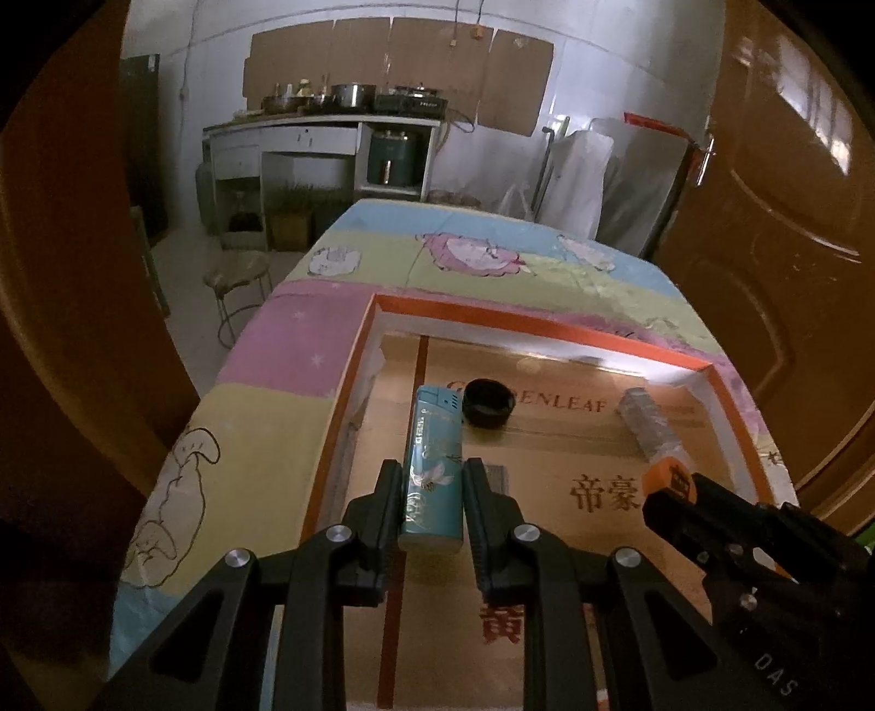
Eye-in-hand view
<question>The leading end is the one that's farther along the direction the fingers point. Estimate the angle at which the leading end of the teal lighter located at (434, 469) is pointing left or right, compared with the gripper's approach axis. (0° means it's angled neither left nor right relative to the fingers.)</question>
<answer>5 deg right</answer>
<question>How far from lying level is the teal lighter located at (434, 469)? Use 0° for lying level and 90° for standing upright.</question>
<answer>7 deg</answer>
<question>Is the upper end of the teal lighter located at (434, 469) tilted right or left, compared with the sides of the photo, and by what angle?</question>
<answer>5 deg right</answer>
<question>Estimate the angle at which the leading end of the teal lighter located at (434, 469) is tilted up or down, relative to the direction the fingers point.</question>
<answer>23 deg up</answer>
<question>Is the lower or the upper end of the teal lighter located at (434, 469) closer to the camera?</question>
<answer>the lower end</answer>
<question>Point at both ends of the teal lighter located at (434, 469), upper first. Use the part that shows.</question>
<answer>(441, 386) and (426, 552)</answer>
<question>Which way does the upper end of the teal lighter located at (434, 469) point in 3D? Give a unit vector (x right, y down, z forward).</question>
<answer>x=0.06, y=-0.55, z=0.83</answer>
